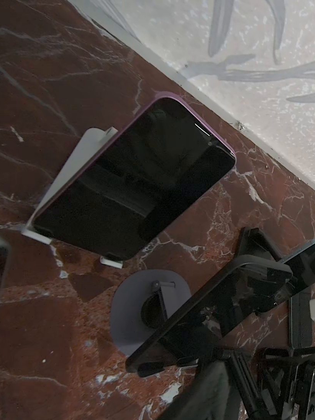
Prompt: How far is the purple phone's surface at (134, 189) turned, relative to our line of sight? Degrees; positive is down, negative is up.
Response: 35

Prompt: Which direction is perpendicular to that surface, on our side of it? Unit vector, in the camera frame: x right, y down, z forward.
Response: [-0.03, 0.62, -0.78]

